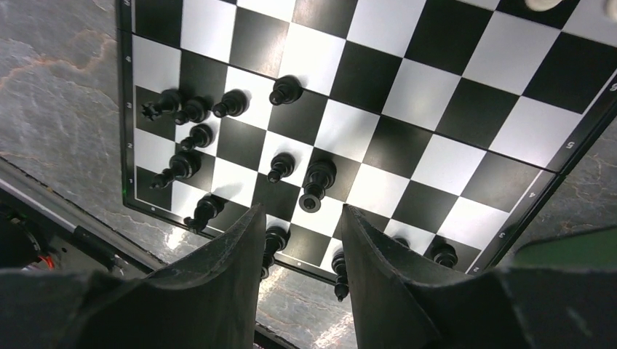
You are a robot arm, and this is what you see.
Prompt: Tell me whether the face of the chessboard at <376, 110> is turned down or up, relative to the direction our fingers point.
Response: up

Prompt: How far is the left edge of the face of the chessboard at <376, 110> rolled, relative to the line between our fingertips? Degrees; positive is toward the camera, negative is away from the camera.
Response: -13

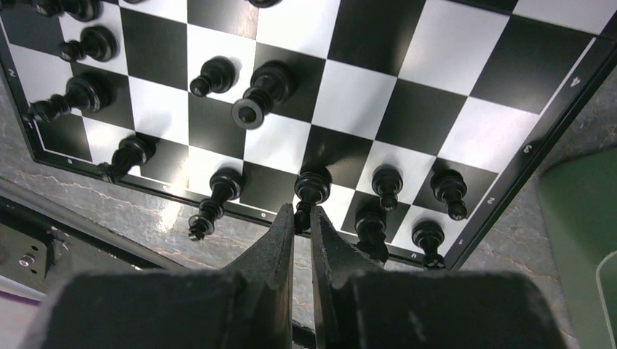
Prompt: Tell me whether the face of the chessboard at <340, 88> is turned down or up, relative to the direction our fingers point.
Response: up

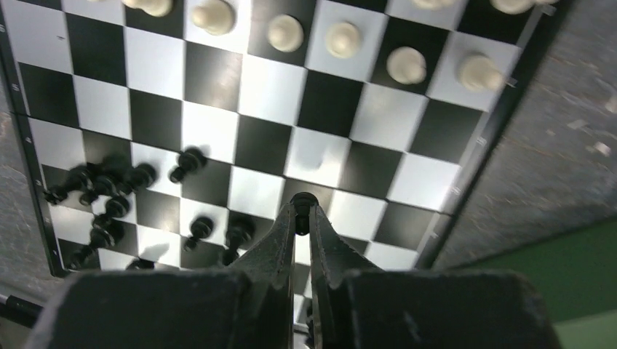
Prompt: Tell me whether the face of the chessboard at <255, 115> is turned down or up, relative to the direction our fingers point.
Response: up

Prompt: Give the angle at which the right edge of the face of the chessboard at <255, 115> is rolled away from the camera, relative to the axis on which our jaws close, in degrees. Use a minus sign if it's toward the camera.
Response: -6

